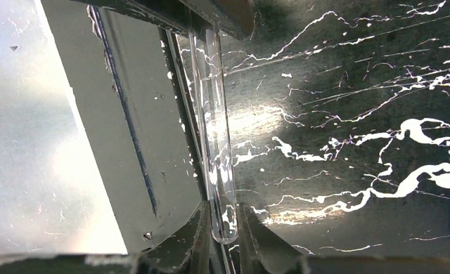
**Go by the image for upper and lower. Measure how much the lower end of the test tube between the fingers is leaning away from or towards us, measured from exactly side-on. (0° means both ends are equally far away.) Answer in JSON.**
{"direction": "away", "degrees": 6}

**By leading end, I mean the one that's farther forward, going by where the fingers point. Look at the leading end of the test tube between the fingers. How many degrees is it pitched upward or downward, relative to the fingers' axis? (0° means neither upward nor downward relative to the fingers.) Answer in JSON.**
{"direction": "up", "degrees": 52}

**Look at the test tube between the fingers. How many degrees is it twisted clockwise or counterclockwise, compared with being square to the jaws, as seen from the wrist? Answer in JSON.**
{"direction": "CCW", "degrees": 7}

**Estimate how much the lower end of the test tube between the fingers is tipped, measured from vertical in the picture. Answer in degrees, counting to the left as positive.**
-7

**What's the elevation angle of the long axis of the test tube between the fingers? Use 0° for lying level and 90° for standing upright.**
3°.

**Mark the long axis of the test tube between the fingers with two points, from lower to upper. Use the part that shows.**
column 228, row 244 and column 202, row 25

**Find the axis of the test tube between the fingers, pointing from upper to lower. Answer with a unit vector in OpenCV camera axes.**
x=0.11, y=0.99, z=0.08

